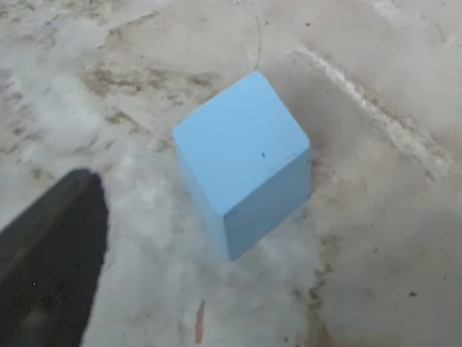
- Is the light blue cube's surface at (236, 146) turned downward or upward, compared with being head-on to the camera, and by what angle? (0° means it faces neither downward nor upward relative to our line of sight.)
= Up by 25 deg.
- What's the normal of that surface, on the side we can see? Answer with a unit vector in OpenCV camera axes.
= (-0.13, -0.40, -0.91)
